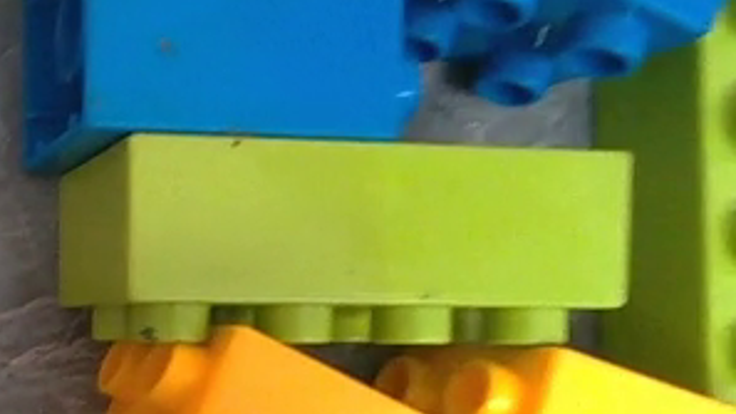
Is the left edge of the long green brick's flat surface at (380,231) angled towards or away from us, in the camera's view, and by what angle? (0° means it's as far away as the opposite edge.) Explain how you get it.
Normal (right, down, forward): [0.50, -0.10, -0.86]
Result: Towards us by 31°

